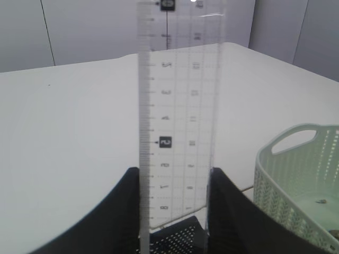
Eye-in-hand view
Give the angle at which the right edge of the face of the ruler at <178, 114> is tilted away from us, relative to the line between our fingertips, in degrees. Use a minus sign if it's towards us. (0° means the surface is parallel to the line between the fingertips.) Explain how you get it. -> Normal (right, down, forward): (0.01, 0.27, -0.96)
Line between the fingertips: (1.00, 0.01, -0.01)
Result: 1
